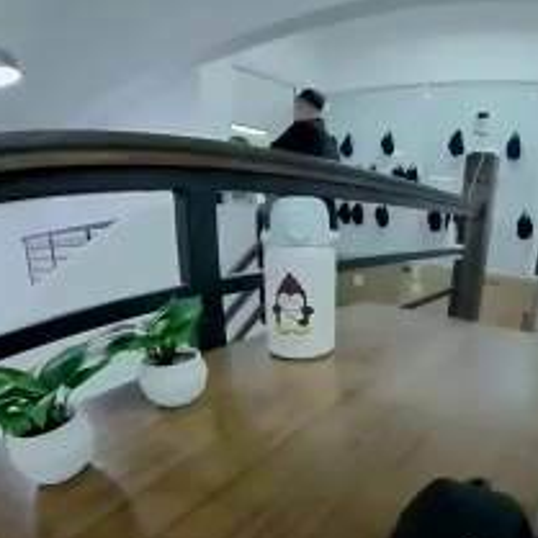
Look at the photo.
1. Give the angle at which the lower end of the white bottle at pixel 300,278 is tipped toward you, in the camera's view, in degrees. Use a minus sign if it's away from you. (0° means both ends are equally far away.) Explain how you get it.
Ends: lower 302,356; upper 300,197
Axis, upper to lower (right, down, forward): [0.02, 1.00, 0.01]
Result: -2
